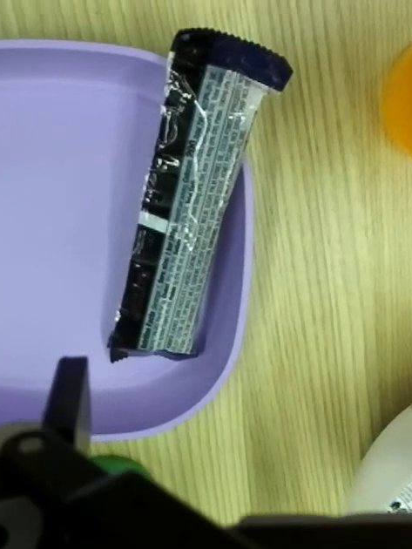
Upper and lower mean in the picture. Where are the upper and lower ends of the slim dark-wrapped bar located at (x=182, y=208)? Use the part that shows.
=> (x=221, y=32) and (x=147, y=370)
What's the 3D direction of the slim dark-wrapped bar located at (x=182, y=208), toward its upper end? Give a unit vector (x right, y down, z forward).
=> x=0.22, y=-0.87, z=-0.44
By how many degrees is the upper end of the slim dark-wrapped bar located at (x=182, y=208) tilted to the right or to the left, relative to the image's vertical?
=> 12 deg right
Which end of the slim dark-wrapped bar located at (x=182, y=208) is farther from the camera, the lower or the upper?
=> Lower
